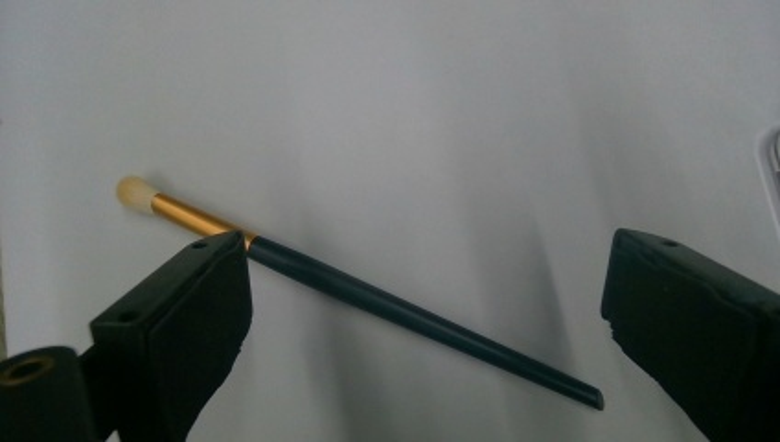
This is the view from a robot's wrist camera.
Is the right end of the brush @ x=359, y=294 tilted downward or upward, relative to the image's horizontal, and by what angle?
24° down
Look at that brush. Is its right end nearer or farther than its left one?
nearer
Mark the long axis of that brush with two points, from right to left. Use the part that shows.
x=604, y=402 and x=118, y=185
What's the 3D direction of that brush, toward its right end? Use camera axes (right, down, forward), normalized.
[0.92, 0.39, -0.11]
